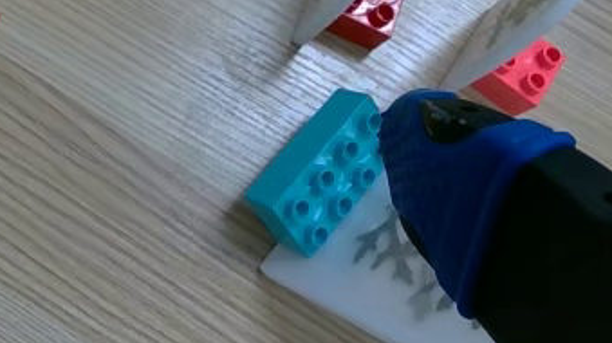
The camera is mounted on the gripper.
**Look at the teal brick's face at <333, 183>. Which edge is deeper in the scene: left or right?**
right

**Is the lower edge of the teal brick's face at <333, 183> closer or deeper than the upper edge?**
deeper

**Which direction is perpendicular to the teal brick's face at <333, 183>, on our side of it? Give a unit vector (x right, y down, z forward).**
[0.54, 0.11, -0.84]

